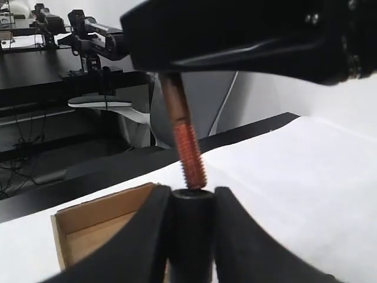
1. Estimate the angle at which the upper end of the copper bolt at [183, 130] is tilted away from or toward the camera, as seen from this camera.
0°
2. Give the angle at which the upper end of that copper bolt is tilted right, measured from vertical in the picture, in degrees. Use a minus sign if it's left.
-14
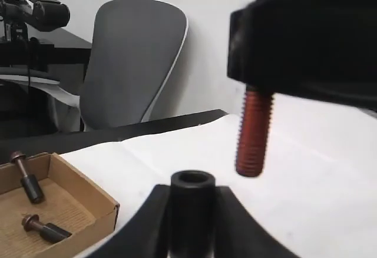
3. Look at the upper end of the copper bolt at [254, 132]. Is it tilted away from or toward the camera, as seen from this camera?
toward
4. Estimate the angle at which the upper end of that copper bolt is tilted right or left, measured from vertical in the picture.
6° right
